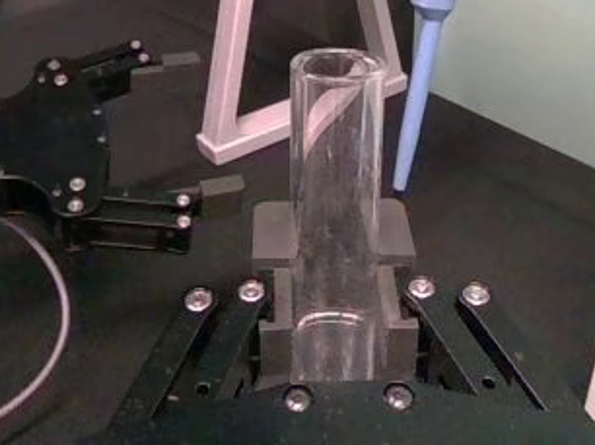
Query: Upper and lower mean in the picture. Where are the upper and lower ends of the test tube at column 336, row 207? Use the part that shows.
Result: column 337, row 49 and column 335, row 382
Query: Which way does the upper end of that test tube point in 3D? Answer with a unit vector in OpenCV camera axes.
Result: (0.00, -0.88, -0.47)
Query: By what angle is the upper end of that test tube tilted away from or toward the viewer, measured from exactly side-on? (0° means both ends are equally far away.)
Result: toward the viewer by 28 degrees
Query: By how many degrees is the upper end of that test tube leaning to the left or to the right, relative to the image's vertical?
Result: 0 degrees
